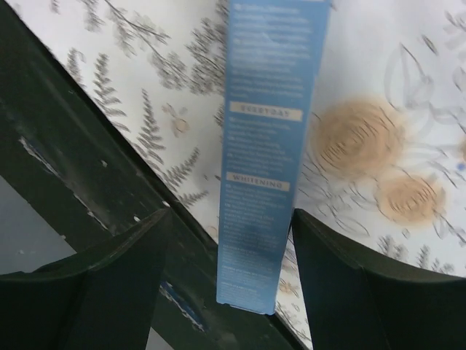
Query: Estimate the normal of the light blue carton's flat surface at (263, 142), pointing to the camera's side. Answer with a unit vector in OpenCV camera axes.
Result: [-0.28, 0.43, -0.86]
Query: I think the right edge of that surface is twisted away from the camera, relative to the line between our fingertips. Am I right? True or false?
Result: false
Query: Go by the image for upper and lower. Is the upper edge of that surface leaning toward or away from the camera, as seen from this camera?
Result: toward
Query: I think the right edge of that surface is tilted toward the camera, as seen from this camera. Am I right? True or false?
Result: true
